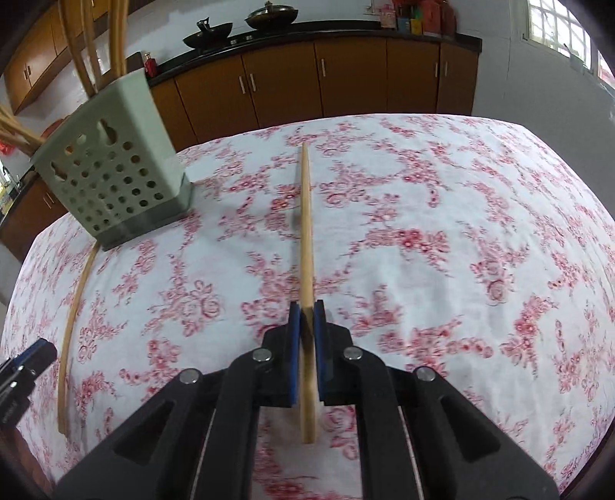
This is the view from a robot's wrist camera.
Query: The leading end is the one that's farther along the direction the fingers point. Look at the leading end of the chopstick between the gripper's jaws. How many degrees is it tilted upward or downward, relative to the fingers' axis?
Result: 38 degrees up
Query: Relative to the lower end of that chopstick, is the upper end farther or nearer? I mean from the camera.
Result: Farther
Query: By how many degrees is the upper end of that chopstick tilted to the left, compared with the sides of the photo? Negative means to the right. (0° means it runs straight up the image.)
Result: 1
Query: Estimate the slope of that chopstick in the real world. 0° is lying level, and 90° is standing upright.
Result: 0 degrees
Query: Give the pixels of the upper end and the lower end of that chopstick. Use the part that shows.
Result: (305, 142) and (308, 443)
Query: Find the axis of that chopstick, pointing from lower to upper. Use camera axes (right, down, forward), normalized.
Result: (-0.01, -0.79, 0.61)
